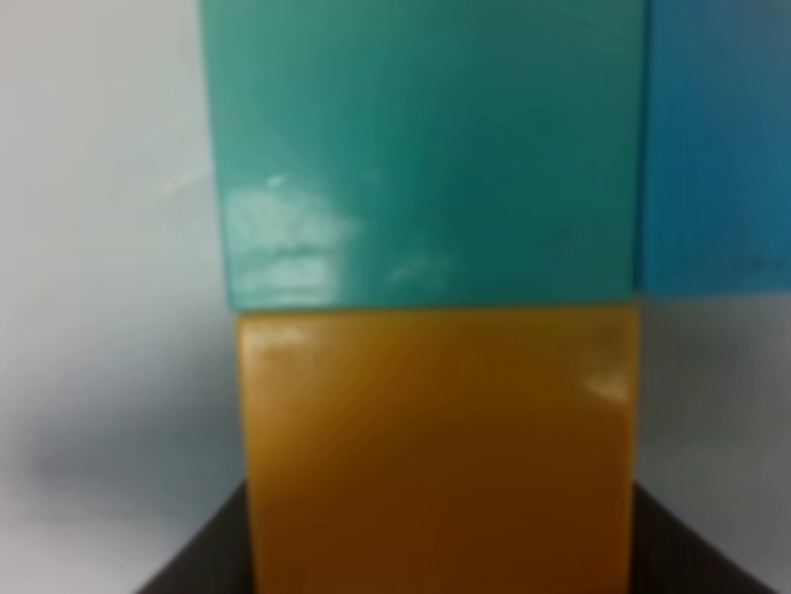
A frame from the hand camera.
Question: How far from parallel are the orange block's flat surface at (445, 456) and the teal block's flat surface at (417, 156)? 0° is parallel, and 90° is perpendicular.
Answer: 2 degrees.

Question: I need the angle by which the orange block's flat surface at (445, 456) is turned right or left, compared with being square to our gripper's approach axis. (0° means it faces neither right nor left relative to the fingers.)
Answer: Left by 3 degrees.

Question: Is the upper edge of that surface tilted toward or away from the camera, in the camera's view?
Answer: Toward.

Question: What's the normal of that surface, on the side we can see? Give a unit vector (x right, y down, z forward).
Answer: (-0.02, 0.20, -0.98)

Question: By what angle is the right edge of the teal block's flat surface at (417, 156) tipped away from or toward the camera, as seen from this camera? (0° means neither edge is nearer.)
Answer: 0 degrees.

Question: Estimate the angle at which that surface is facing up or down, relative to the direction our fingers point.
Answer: Up by 10 degrees.

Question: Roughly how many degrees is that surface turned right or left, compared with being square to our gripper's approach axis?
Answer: Left by 4 degrees.

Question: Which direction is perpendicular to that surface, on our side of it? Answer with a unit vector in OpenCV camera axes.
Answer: (-0.04, 0.21, -0.98)

